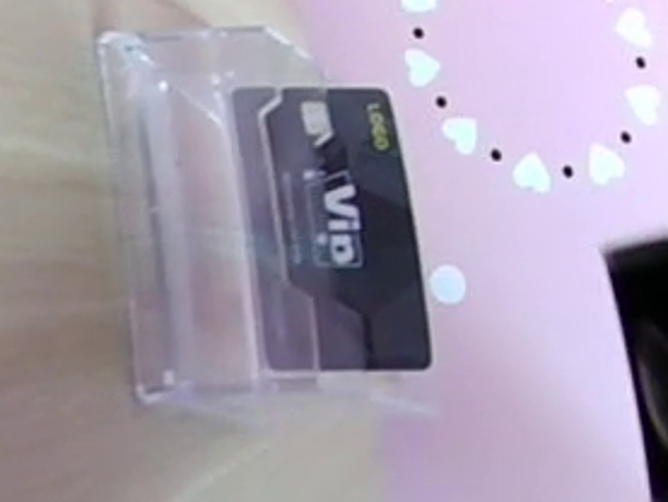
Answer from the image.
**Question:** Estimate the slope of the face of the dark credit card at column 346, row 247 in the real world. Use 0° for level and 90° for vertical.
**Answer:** 47°

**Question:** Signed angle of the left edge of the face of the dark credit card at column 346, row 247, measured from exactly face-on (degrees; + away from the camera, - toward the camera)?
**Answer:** -29

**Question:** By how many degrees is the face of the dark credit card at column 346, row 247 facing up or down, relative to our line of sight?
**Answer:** up by 15°

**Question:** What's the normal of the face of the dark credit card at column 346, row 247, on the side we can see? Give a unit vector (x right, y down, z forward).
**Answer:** [0.46, -0.23, -0.86]

